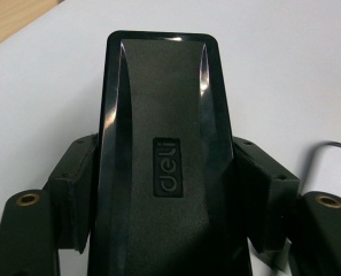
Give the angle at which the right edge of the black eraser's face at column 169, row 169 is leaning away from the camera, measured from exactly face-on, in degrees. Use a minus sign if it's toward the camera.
10

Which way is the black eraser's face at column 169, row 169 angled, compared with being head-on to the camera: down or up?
Up

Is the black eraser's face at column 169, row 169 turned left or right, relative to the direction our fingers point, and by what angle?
Right by 5 deg

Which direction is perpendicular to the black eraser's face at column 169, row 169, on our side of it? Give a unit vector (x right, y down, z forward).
x=0.17, y=-0.42, z=-0.89

